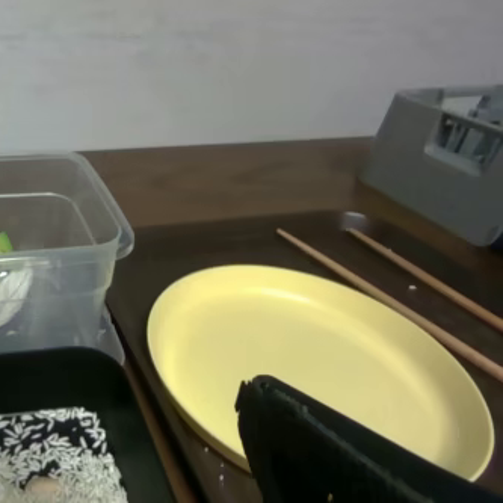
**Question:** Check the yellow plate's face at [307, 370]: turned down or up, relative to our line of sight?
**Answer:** up

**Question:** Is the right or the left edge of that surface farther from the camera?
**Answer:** right

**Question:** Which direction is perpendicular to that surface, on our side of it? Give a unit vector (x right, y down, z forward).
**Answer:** [0.25, -0.83, -0.50]

